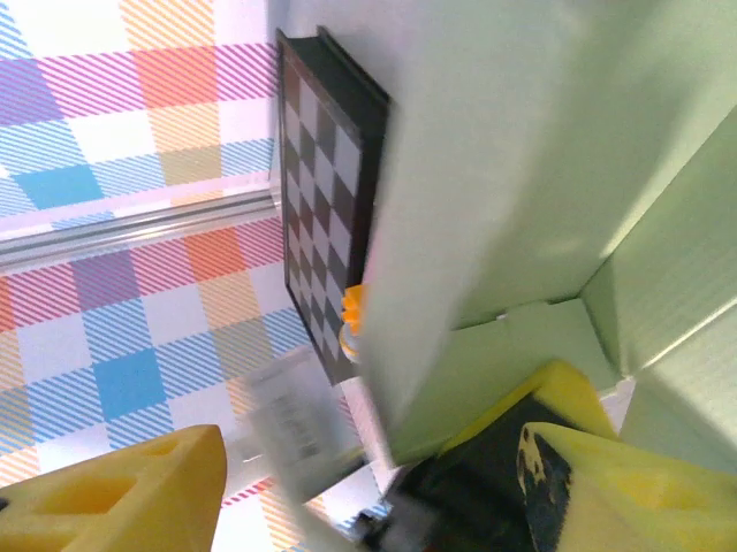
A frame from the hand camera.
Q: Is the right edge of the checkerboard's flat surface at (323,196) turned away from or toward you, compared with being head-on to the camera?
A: Toward me.
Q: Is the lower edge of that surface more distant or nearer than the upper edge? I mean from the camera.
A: More distant.
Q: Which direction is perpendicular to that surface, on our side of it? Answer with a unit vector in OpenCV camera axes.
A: x=-0.89, y=0.26, z=-0.37
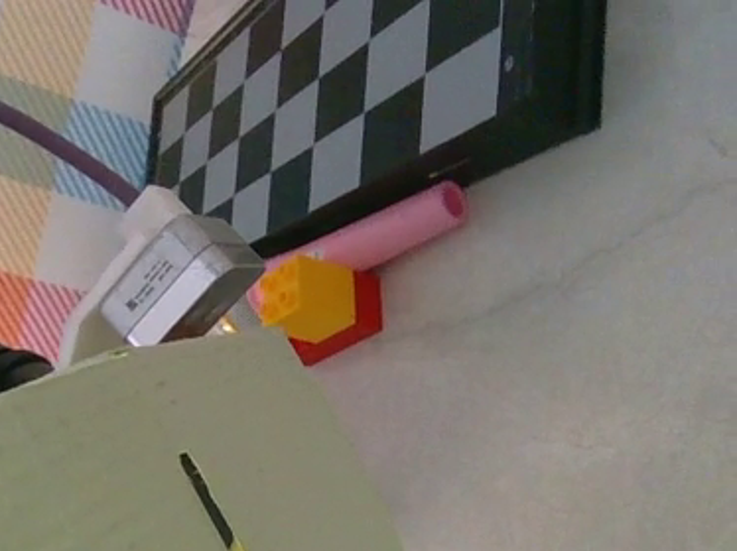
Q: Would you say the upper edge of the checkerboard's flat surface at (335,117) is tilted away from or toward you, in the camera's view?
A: Away from me.
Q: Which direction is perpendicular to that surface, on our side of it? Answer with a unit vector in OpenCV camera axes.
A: x=-0.74, y=-0.25, z=-0.63
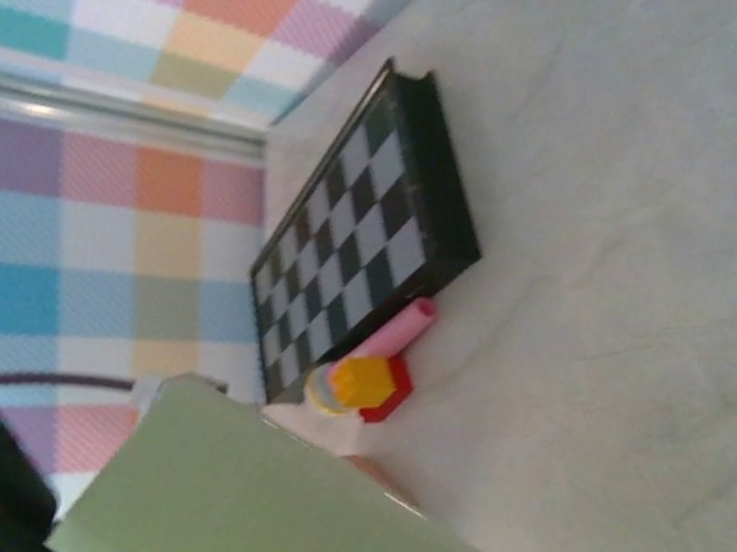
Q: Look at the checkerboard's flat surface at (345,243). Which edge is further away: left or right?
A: The left edge.
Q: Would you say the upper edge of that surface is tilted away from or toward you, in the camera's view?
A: Away from me.
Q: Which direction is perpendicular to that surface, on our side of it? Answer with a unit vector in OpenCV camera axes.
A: x=-0.86, y=-0.09, z=-0.50
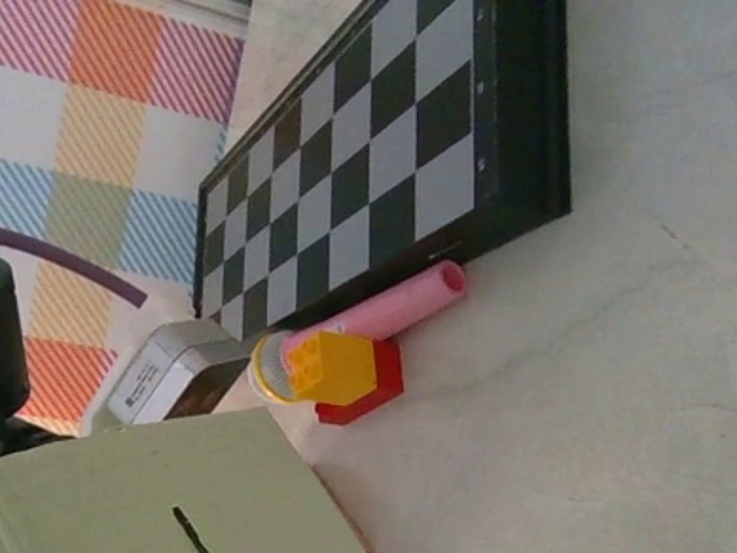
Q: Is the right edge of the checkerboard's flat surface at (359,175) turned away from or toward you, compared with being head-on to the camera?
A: Toward me.
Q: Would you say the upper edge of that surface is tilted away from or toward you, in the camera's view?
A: Away from me.
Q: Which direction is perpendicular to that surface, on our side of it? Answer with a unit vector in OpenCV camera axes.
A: x=-0.81, y=-0.20, z=-0.54
